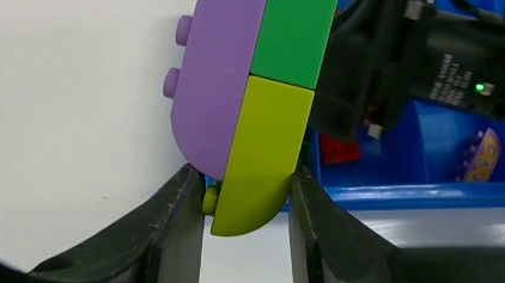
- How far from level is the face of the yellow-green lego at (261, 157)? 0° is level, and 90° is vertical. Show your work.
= Normal (right, down, forward): [0.00, 0.17, -0.99]
Up: [0.00, -0.28, -0.96]
Result: 26°
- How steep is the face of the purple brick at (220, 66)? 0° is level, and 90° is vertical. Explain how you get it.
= Normal (right, down, forward): [-0.11, 0.11, -0.99]
Up: [0.00, -0.28, -0.96]
Result: 23°
